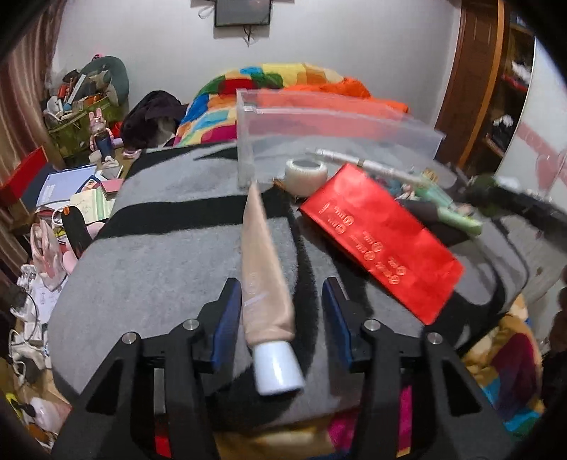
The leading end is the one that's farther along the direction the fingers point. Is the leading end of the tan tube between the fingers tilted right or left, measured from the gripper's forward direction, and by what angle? Left by 11°.
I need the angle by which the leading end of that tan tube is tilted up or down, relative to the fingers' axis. Up by 31°.
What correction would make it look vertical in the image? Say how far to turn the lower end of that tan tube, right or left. Turn it left by 8°.
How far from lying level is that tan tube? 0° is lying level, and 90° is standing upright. 2°.
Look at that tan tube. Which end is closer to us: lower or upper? The lower end.
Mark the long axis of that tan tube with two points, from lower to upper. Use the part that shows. <280, 393> and <250, 183>
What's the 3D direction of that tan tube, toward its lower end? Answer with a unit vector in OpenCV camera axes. x=0.17, y=0.72, z=-0.68
